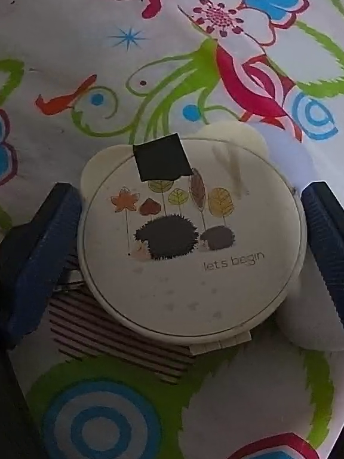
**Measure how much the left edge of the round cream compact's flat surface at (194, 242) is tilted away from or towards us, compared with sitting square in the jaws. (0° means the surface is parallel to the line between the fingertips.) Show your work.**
Normal (right, down, forward): [-0.13, -0.36, -0.92]
Line between the fingertips: [1.00, 0.01, -0.04]
Result: 5 deg away from us

